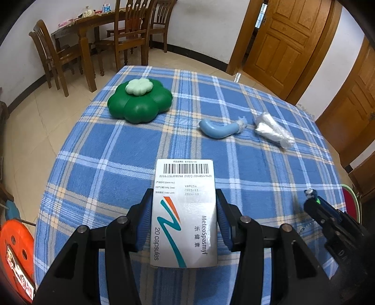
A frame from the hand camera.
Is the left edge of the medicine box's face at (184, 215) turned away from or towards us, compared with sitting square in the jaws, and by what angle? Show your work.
Normal (right, down, forward): (0.07, -0.53, -0.85)
Line between the fingertips: (1.00, 0.01, 0.02)
Result: 3° towards us.
